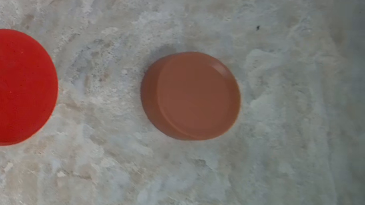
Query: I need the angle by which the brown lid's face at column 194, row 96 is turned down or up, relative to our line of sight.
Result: 5° up.
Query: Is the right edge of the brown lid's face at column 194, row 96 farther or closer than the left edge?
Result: Farther.
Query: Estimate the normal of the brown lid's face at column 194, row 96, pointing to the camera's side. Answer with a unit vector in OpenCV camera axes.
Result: (0.60, -0.05, -0.80)
